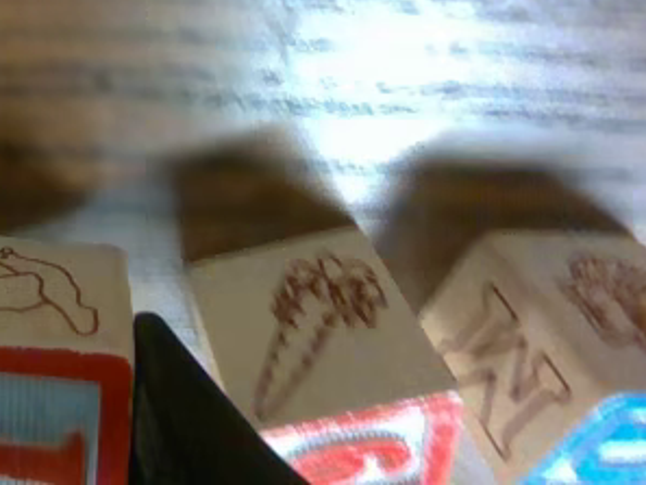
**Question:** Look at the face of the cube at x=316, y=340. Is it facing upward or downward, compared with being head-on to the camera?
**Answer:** Up

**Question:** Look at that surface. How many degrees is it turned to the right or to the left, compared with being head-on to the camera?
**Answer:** 5 degrees right

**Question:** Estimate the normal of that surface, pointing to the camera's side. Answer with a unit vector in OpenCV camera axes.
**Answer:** [0.07, -0.66, -0.75]

